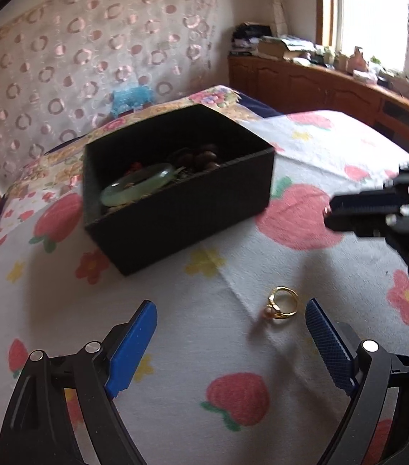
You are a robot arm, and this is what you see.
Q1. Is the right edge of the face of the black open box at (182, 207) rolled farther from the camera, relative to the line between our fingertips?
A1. yep

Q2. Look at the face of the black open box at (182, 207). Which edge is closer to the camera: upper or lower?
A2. the upper edge

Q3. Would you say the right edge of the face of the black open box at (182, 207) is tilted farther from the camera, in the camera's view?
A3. yep

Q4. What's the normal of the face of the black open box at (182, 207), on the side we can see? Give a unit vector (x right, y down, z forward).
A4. (0.44, 0.66, -0.61)

